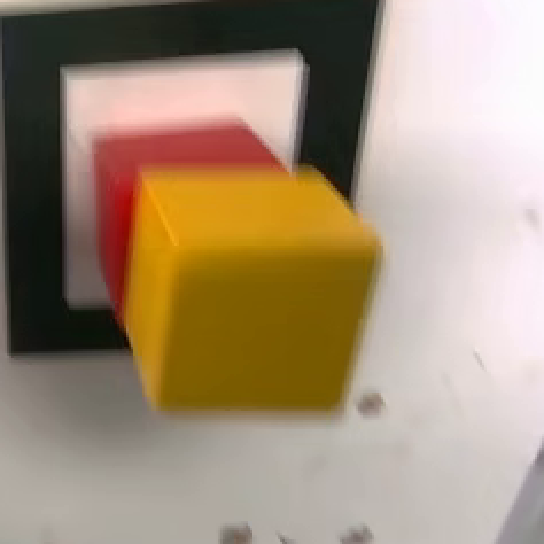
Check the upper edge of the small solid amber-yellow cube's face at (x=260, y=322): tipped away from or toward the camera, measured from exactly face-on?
Toward.

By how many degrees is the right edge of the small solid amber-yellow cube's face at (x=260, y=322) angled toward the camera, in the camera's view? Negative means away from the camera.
-19

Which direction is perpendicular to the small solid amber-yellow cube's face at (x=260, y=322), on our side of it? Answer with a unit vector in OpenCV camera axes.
(0.29, 0.45, -0.85)

